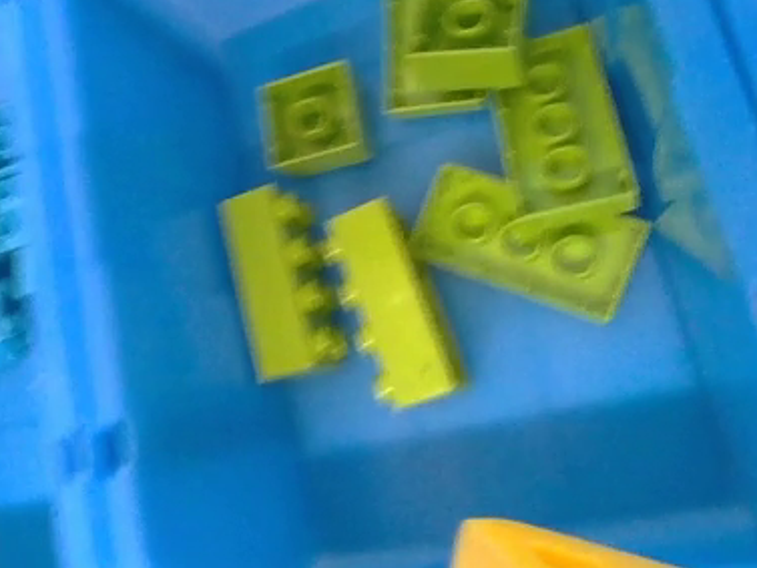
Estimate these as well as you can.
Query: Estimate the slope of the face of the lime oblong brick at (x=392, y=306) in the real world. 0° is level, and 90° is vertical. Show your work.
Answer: Normal (right, down, forward): [-0.25, -0.12, -0.96]
Up: [-0.26, -0.10, -0.96]
Result: 1°
